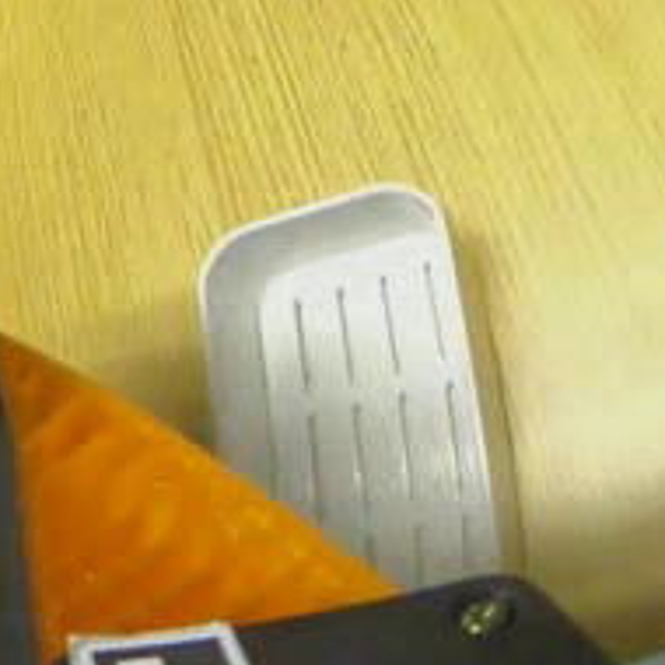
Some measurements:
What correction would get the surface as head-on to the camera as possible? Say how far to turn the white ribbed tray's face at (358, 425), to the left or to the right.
turn it 16 degrees to the right
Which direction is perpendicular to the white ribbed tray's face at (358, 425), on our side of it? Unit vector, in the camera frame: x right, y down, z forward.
(-0.31, -0.12, -0.94)
